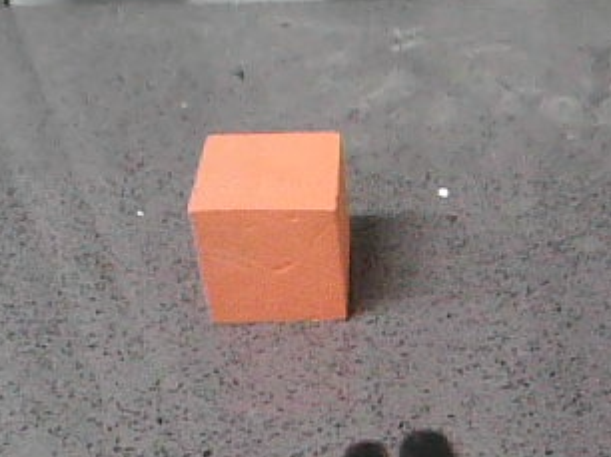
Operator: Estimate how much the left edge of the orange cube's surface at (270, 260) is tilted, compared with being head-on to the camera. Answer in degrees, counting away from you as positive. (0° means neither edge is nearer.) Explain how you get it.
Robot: Normal (right, down, forward): [-0.06, 0.61, -0.79]
Result: 7
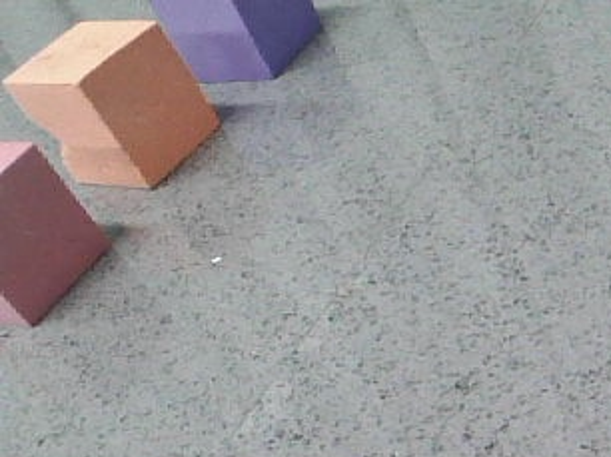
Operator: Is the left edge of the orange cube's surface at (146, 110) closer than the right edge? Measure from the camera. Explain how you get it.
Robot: Normal (right, down, forward): [0.68, 0.06, -0.73]
Result: yes
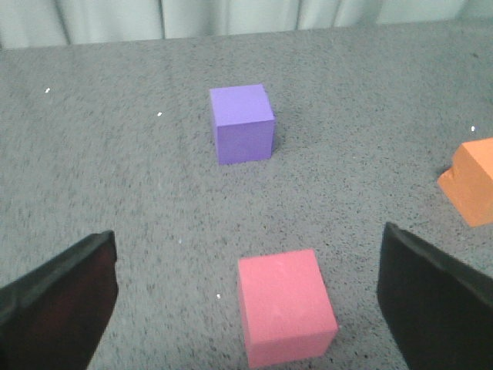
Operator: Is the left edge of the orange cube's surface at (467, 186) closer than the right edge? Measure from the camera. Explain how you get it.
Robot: Normal (right, down, forward): [-0.97, 0.21, -0.11]
Result: no
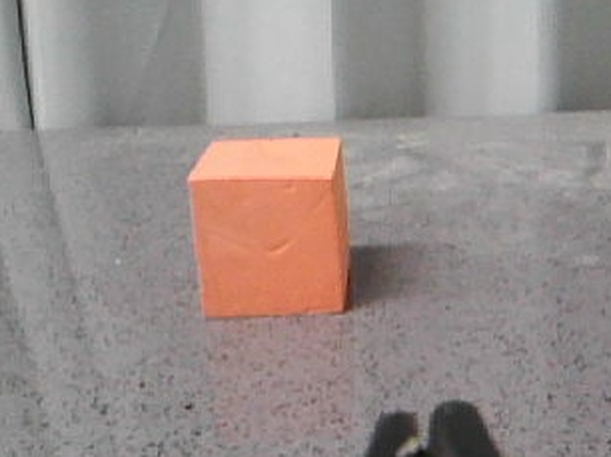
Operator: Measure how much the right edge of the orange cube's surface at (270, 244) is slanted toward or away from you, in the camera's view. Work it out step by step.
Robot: Normal (right, down, forward): [-0.09, 0.35, -0.93]
Result: toward by 7 deg
